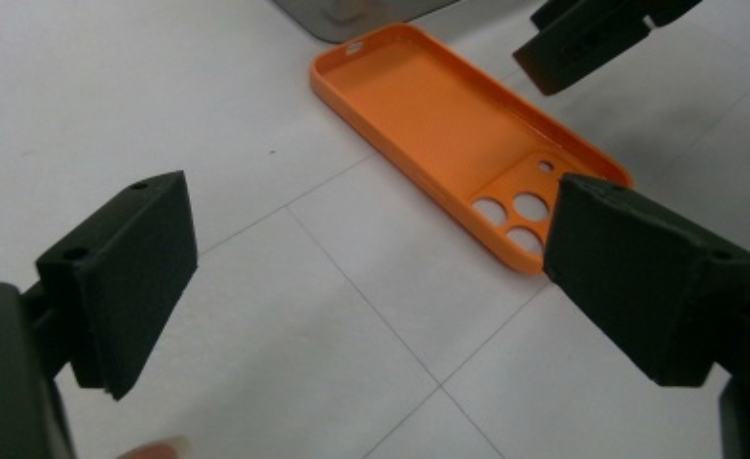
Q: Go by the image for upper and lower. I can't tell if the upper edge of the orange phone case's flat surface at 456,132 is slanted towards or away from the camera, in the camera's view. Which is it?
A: away from the camera
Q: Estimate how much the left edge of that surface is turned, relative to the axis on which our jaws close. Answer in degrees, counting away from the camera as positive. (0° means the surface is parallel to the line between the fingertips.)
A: -4
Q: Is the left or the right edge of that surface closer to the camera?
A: the left edge
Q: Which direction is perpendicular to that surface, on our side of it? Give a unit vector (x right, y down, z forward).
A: [0.14, -0.51, -0.85]
